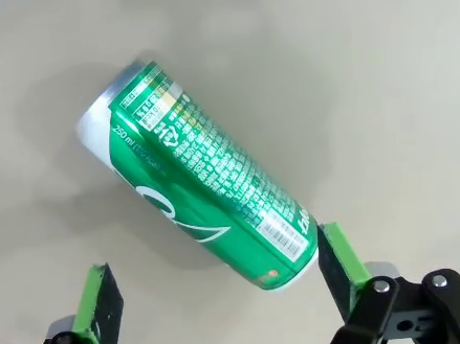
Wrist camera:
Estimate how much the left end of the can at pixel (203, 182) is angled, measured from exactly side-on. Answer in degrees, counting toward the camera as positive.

23

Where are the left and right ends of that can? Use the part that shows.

(102, 91) and (305, 271)

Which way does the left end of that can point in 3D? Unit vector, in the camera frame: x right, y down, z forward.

[-0.68, -0.63, -0.38]

